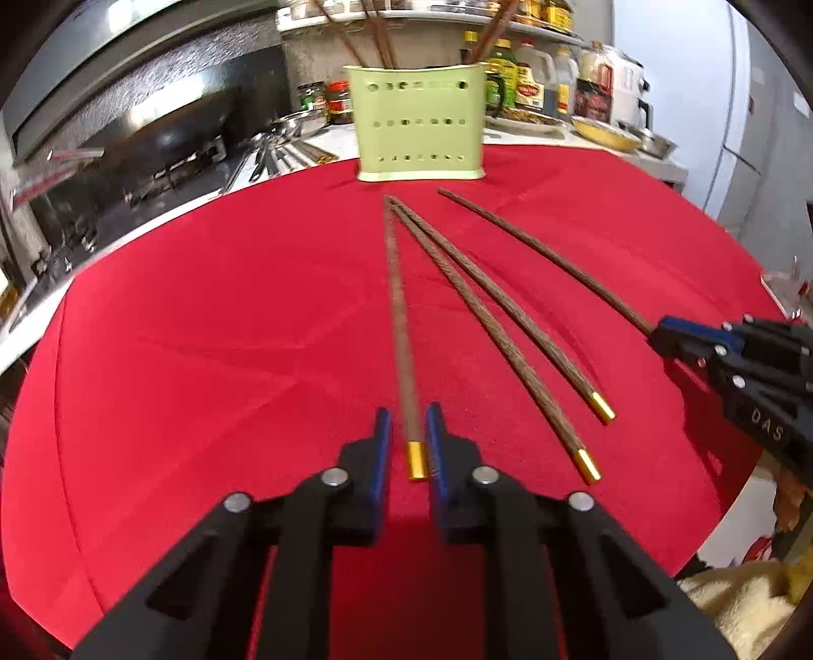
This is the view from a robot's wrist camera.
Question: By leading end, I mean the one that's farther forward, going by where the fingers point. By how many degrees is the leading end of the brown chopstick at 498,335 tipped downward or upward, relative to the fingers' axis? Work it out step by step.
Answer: Ends: upper 385,197; lower 596,481
Axis, lower to upper (right, down, forward): [-0.35, -0.67, 0.65]
Fingers: [-0.01, -0.23, 0.97]
Result: up by 33 degrees

